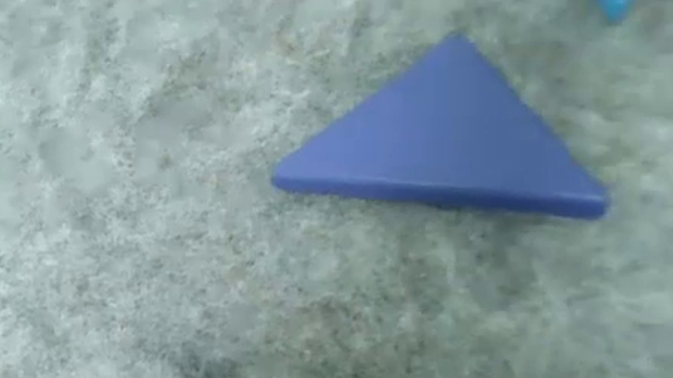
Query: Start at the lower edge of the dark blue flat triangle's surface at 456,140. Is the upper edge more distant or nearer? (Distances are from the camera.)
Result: More distant
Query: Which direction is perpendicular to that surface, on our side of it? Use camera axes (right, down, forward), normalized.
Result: x=-0.12, y=-0.34, z=-0.93
